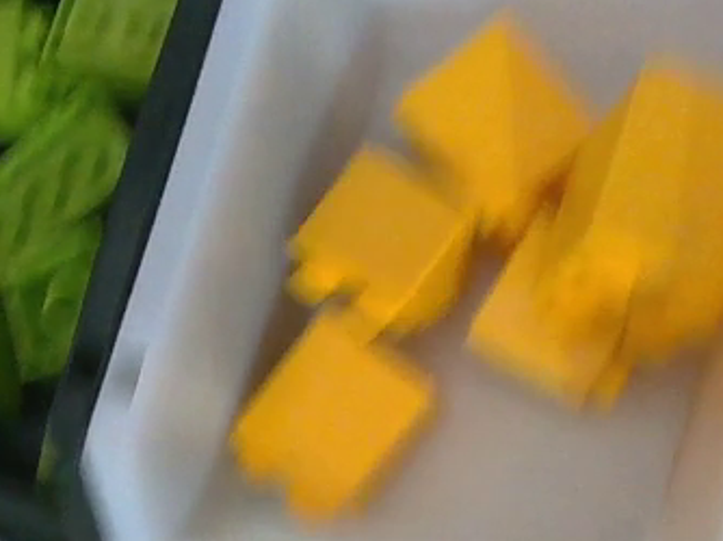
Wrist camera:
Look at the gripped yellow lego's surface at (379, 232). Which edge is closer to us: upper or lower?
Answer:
lower
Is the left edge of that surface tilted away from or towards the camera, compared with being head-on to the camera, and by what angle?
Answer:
away by 9 deg
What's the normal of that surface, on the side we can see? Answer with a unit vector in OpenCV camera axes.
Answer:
[-0.17, -0.24, -0.95]
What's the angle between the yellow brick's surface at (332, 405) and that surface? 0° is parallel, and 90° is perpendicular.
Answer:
1 deg
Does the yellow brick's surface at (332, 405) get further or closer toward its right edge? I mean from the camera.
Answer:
closer
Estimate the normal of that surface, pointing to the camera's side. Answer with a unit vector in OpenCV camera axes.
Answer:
[-0.17, -0.24, -0.96]
